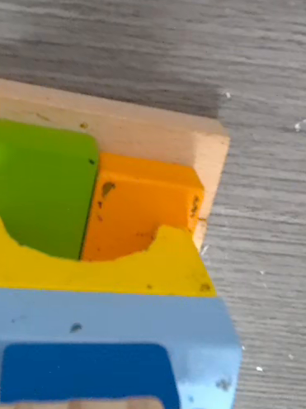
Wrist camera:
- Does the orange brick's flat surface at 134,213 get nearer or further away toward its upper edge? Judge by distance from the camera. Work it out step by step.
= Normal (right, down, forward): x=0.18, y=0.40, z=-0.90
Result: nearer
